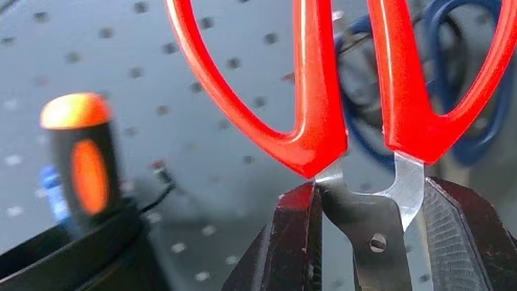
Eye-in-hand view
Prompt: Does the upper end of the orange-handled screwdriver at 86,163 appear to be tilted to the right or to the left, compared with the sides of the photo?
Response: to the left

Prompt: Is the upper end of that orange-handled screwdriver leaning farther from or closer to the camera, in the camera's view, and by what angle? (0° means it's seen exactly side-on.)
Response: 11° closer to the camera

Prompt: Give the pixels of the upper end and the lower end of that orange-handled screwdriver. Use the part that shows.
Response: 75,93 and 98,231

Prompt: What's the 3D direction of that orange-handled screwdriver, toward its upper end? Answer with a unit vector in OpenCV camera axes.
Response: [-0.07, -0.98, -0.18]

